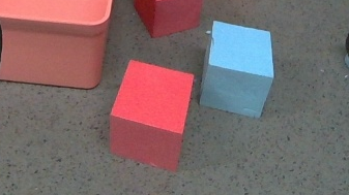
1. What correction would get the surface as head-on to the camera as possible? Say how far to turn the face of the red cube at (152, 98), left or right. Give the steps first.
Normal (right, down, forward): x=0.11, y=-0.55, z=-0.83
Result: Turn it 5 deg left.
